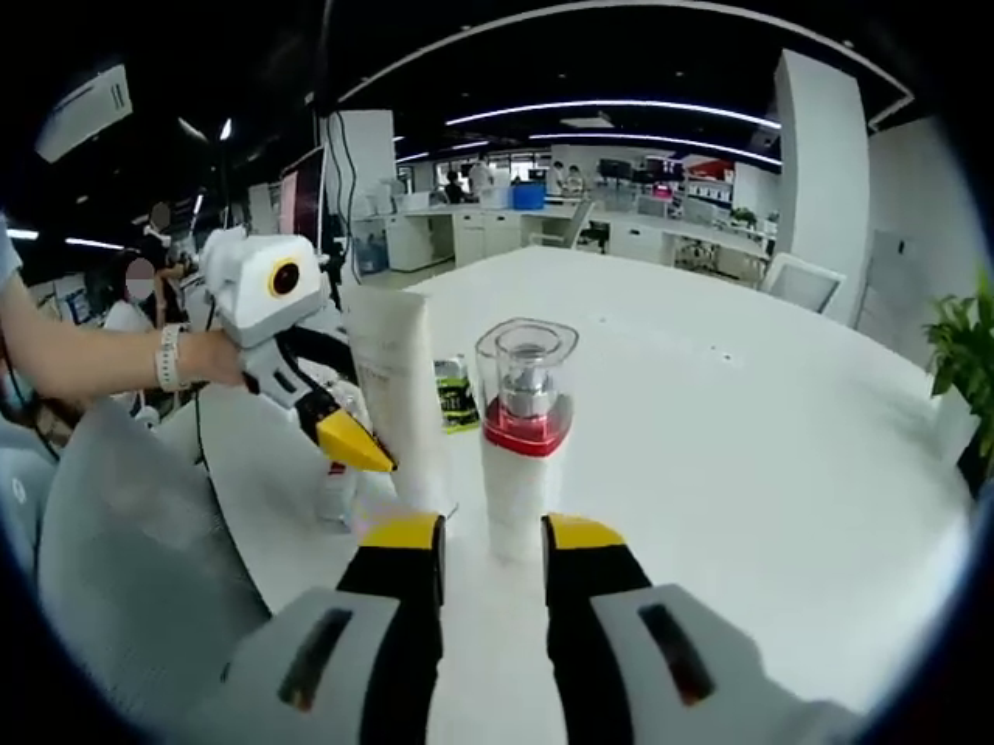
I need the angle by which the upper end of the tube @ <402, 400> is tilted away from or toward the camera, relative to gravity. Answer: 6 degrees away.
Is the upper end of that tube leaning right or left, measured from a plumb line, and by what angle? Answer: 2 degrees right.
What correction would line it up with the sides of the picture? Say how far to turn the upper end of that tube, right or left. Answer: Turn it 13 degrees right.
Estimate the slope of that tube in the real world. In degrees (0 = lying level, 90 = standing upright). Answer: 84 degrees.
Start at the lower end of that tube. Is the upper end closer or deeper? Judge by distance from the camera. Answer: Closer.
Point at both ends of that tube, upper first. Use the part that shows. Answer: <379, 280> and <434, 518>
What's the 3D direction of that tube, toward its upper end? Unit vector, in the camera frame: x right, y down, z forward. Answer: [-0.07, -0.90, -0.43]
